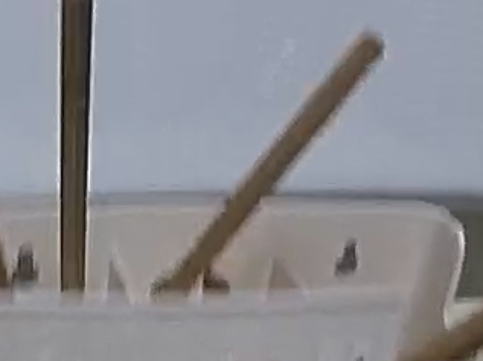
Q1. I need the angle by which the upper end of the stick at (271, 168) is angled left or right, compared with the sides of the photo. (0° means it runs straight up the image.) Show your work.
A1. Ends: upper (376, 36); lower (165, 301)
Result: 39 degrees right.

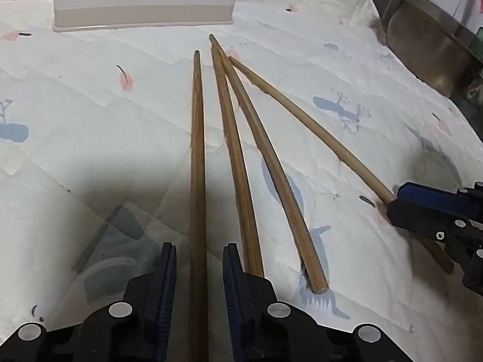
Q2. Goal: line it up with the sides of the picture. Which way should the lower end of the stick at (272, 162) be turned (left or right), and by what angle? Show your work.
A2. Ends: lower (322, 293); upper (211, 34)
Result: Turn it 23 degrees left.

